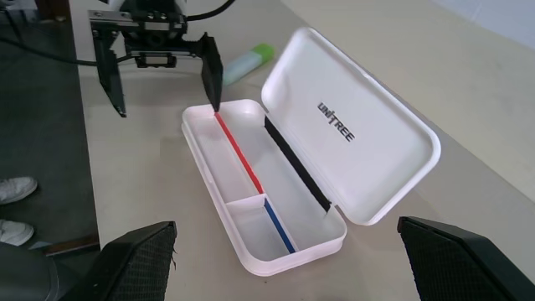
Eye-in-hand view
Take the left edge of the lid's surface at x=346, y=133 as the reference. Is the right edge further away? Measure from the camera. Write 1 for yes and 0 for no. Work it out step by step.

Normal (right, down, forward): x=-0.74, y=-0.14, z=-0.66
Result: 0

